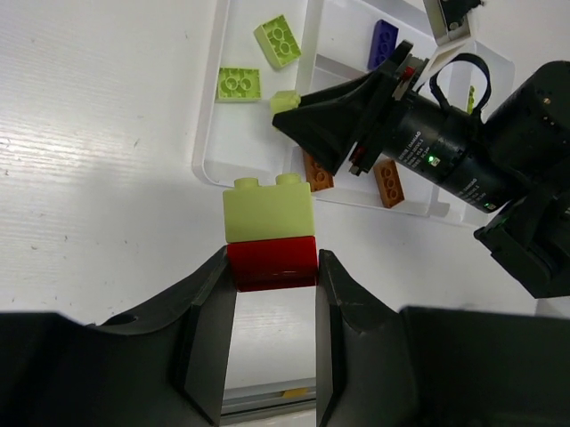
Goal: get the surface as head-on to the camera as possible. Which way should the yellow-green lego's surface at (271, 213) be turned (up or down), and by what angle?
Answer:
Turn it 2 degrees down
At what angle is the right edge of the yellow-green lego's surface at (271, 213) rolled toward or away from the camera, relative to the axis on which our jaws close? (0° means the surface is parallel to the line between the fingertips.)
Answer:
3 degrees toward
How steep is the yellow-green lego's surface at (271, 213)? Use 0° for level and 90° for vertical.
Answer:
33 degrees
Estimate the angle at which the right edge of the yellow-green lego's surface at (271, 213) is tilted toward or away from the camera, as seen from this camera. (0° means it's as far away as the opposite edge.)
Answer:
6 degrees toward
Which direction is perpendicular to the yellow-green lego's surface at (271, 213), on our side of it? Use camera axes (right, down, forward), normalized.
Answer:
x=-0.07, y=-0.04, z=-1.00
